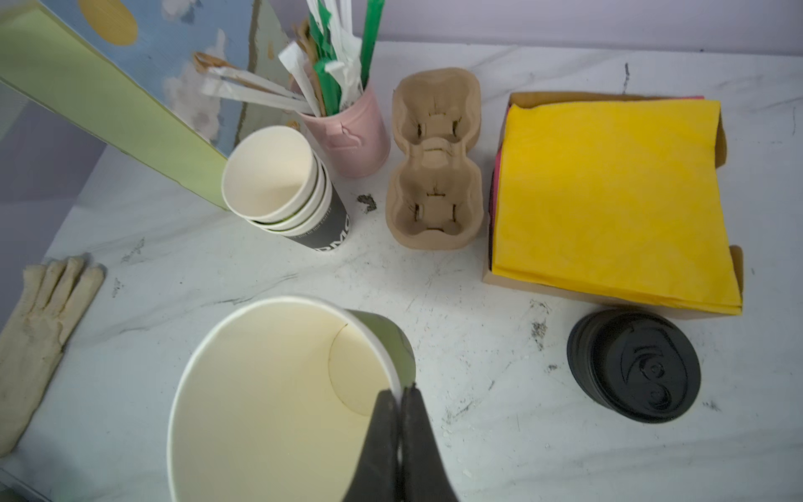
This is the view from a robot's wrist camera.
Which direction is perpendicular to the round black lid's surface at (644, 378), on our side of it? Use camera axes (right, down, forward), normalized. x=-0.13, y=-0.14, z=-0.98
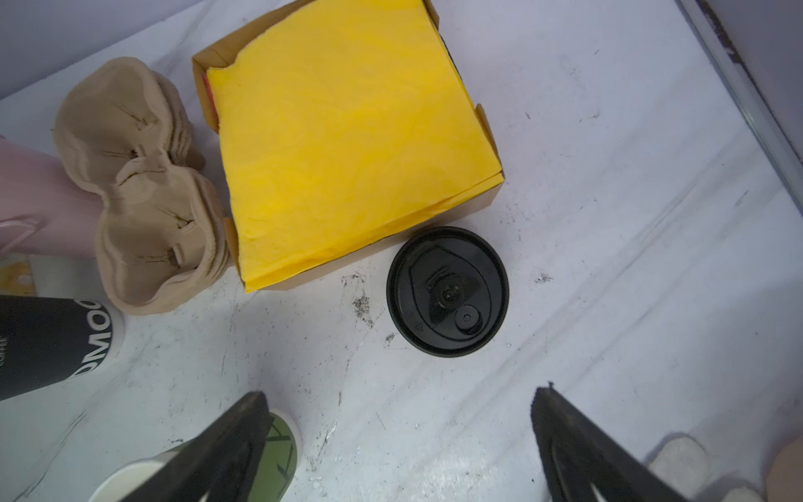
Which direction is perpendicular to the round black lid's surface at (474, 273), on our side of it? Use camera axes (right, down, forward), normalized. x=-0.08, y=-0.02, z=-1.00
